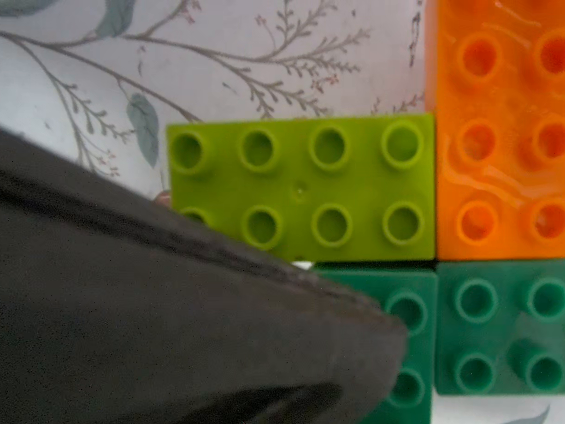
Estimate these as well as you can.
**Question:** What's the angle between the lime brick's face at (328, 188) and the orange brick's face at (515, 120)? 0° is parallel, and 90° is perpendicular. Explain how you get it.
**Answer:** Normal (right, down, forward): (-0.25, -0.06, -0.97)
Other normal: (-0.32, -0.08, -0.94)
Result: 4 degrees

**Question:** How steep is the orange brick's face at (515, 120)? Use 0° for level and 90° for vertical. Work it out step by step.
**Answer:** Normal (right, down, forward): (-0.32, -0.08, -0.94)
Up: (-0.29, -0.05, -0.96)
Result: 2 degrees

